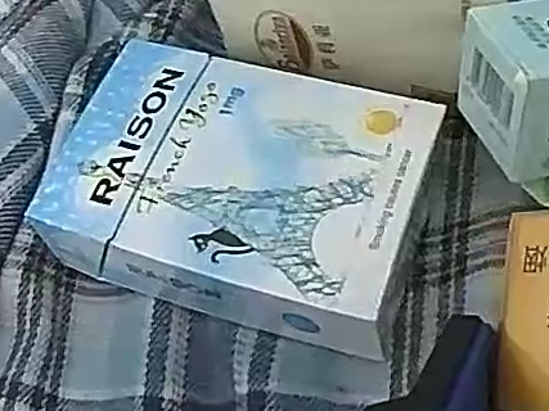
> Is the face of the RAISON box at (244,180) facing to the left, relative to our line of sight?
yep
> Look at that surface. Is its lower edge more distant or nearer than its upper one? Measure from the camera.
nearer
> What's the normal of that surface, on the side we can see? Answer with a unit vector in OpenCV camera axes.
(-0.19, -0.54, -0.82)
